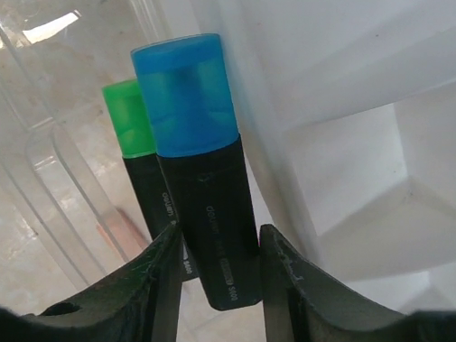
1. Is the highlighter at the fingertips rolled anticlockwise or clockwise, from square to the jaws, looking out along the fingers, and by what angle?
anticlockwise by 12°
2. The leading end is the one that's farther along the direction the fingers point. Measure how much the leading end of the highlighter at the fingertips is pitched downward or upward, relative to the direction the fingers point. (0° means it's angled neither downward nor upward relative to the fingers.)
upward by 66°
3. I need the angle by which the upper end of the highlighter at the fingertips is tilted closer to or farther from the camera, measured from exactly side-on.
closer to the camera by 28°
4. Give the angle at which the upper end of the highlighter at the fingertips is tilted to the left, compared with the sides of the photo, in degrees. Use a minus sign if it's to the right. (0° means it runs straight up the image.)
14
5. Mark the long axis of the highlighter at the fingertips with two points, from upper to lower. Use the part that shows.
(x=170, y=40) and (x=236, y=308)
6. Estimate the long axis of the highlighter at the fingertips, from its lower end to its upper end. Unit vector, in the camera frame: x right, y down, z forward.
[-0.19, -0.89, -0.42]
